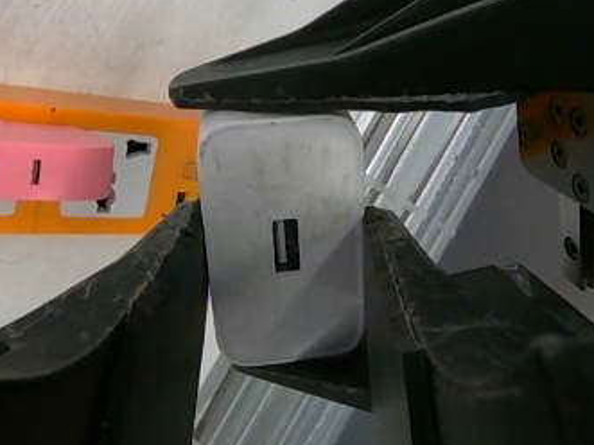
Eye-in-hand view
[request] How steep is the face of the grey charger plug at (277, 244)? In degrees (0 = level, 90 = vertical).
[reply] 29°.
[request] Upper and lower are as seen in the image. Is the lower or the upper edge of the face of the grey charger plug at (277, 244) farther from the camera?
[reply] Lower.
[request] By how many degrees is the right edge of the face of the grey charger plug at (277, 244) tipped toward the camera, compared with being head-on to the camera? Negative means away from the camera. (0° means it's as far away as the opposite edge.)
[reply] -3
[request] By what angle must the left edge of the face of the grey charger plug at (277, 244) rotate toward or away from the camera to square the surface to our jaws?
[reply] Turn it 6° away from the camera.
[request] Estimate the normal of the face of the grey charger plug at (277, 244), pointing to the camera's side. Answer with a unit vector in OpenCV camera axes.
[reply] [0.07, 0.40, -0.92]
